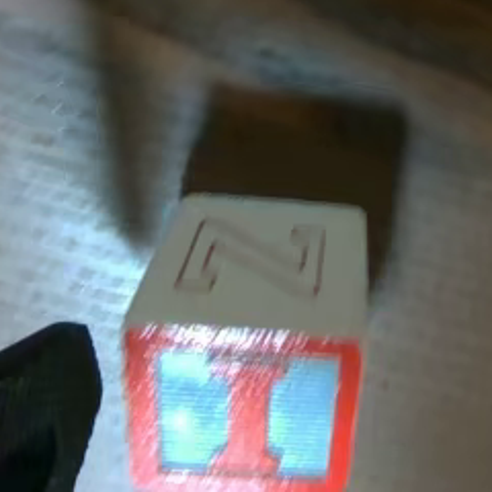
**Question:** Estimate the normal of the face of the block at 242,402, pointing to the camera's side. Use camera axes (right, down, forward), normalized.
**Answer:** (-0.16, 0.53, -0.83)

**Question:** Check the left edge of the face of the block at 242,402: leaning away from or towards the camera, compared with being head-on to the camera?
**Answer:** away

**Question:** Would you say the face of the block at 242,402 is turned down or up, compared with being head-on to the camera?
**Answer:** down

